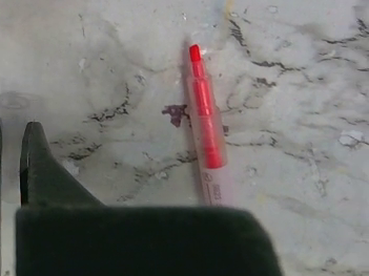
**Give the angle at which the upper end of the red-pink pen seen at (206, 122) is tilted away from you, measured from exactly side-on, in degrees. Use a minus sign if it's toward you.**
-24

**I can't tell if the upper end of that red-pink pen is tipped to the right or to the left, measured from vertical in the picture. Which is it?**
To the left.

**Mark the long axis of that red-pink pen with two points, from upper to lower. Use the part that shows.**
(193, 44) and (221, 204)

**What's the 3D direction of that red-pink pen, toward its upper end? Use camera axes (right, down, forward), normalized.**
(-0.15, -0.90, -0.42)

